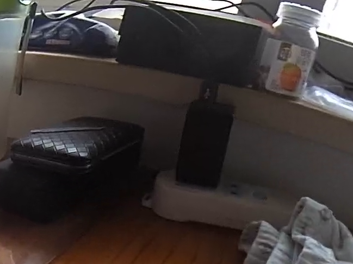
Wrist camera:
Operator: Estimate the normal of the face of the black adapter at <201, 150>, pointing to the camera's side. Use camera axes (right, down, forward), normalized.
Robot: (-0.22, 0.19, -0.96)
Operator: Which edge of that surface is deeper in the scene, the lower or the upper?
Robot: The lower edge
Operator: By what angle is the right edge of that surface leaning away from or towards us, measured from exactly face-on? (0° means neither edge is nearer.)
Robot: 9 degrees towards us
